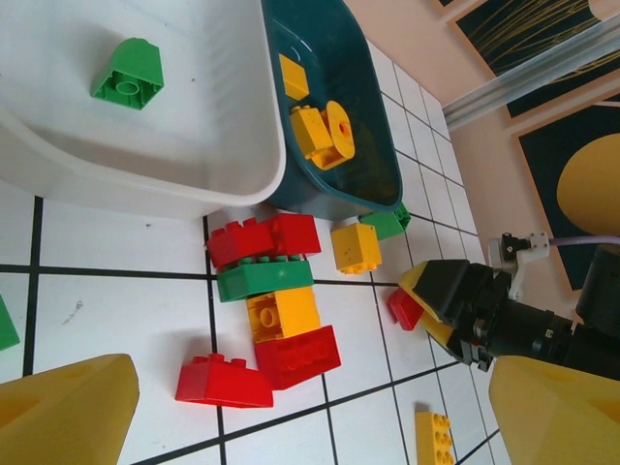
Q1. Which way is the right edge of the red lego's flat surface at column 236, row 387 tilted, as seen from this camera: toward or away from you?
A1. away

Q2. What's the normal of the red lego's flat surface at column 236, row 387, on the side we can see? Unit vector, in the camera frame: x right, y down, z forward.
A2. (0.71, -0.29, -0.65)

